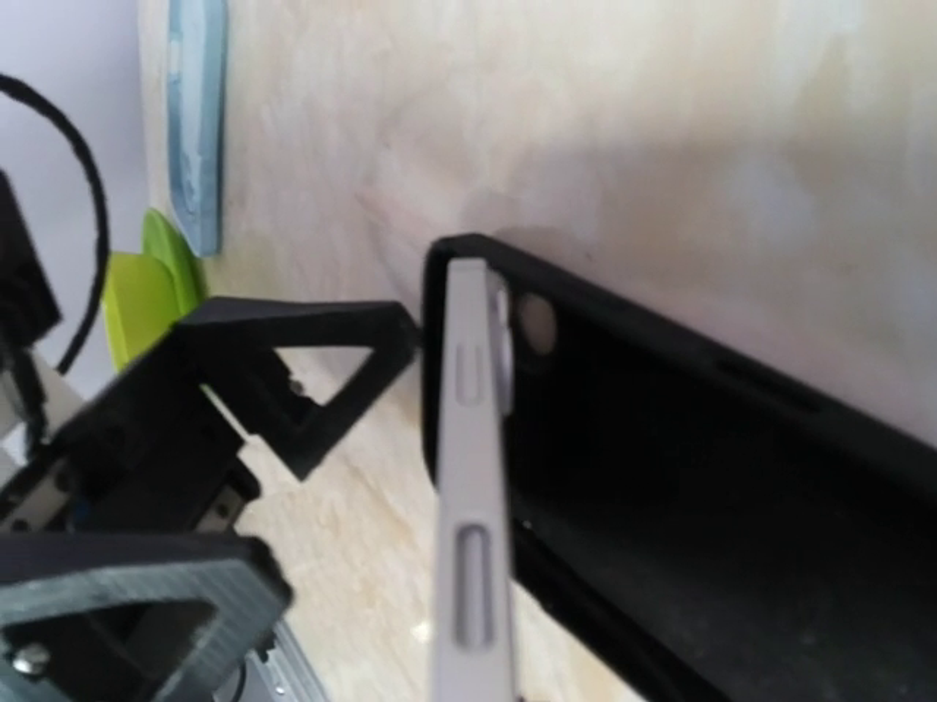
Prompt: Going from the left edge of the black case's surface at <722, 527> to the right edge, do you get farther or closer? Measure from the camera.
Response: Closer.

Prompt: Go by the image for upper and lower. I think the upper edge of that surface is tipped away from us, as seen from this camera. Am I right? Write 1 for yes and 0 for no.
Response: 0

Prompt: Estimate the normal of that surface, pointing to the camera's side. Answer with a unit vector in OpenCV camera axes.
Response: x=-0.84, y=0.22, z=-0.51

